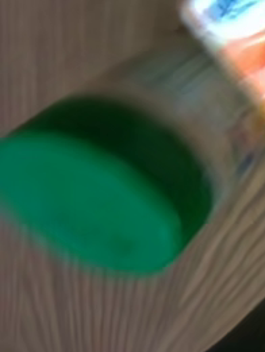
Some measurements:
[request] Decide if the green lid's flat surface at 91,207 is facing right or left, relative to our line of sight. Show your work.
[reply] Normal (right, down, forward): (-0.56, 0.62, -0.54)
Result: Left
